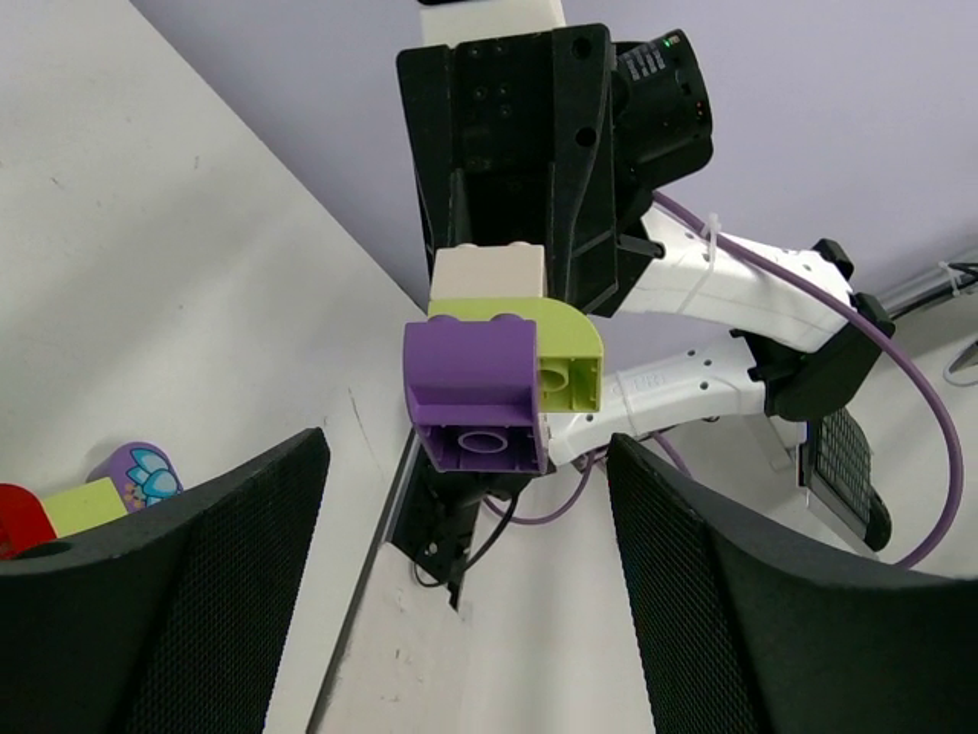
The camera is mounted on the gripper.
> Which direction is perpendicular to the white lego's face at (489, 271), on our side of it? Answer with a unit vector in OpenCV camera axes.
(-0.09, -0.55, -0.83)
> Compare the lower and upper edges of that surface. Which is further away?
The upper edge
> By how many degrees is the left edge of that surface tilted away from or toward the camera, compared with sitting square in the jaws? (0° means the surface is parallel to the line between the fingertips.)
Away from the camera by 5 degrees
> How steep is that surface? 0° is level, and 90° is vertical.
57 degrees
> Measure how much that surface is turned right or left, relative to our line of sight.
Left by 7 degrees
